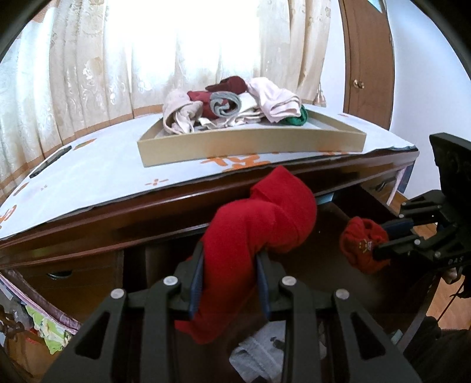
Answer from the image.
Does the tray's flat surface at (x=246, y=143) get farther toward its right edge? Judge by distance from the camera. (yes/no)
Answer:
Yes
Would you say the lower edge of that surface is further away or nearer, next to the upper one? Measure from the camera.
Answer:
Further away
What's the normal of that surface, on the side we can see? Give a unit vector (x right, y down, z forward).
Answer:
x=0.18, y=0.54, z=-0.82
